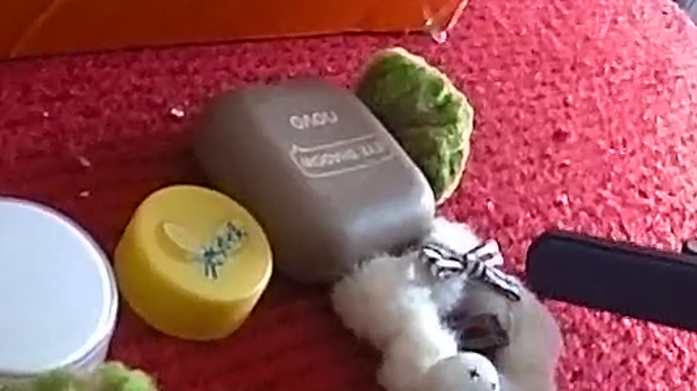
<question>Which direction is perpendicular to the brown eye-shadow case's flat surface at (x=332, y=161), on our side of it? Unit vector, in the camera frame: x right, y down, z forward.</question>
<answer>[0.47, -0.64, -0.61]</answer>
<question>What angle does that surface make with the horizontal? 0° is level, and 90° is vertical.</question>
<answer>1°</answer>
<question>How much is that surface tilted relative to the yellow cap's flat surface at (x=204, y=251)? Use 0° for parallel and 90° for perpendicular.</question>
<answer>1°</answer>
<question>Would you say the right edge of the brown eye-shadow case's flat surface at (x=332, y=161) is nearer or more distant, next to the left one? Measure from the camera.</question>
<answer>more distant</answer>
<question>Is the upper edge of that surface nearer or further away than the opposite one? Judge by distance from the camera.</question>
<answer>further away</answer>
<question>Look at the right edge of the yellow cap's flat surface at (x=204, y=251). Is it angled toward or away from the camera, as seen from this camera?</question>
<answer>away</answer>
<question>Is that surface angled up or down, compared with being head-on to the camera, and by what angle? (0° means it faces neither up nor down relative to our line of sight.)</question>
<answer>up by 40°</answer>
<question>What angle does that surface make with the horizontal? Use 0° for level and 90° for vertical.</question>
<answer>0°</answer>
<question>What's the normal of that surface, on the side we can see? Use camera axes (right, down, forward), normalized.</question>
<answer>[0.47, -0.65, -0.60]</answer>
